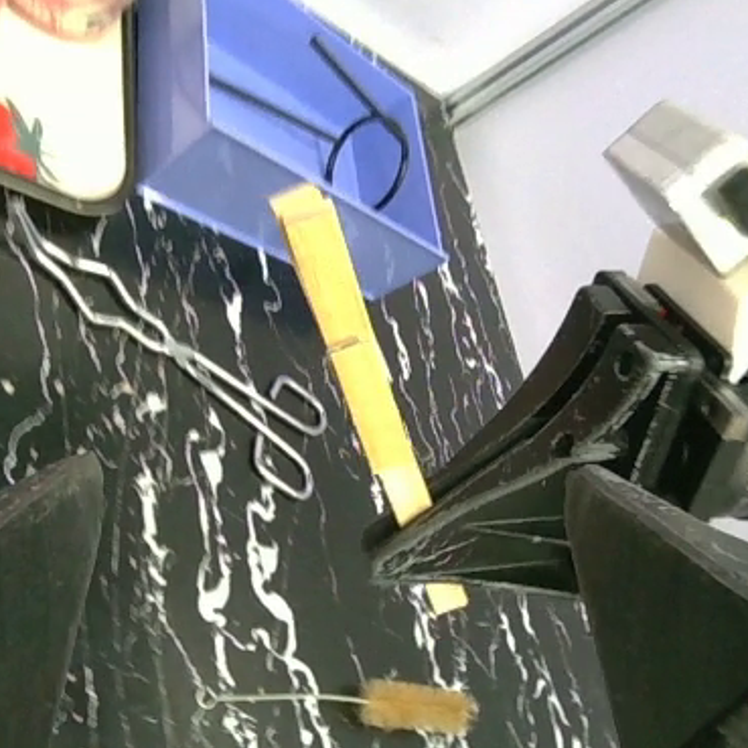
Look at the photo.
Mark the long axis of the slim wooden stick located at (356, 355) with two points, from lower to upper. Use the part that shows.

(412, 521) and (300, 186)

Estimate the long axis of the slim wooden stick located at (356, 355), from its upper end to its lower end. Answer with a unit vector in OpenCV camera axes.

x=0.25, y=0.78, z=0.57

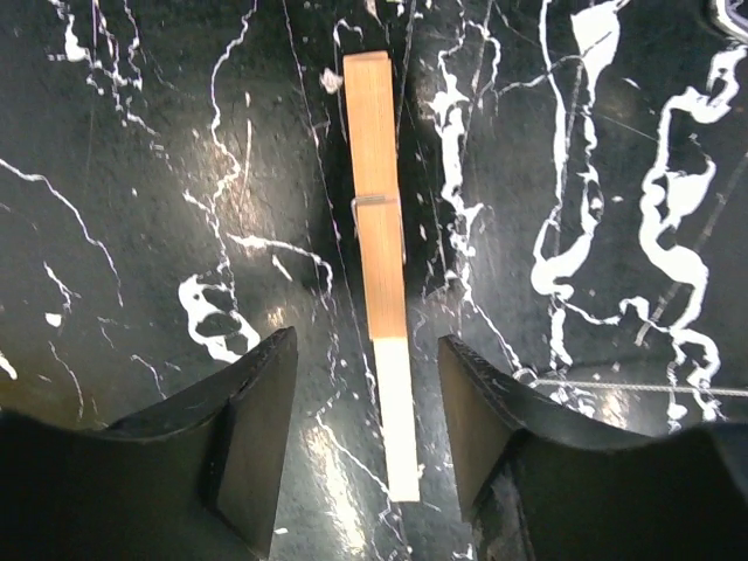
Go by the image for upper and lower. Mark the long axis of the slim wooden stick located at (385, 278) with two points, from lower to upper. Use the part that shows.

(402, 502) and (368, 52)

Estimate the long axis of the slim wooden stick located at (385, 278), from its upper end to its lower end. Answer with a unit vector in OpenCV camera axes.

x=0.08, y=0.86, z=0.50

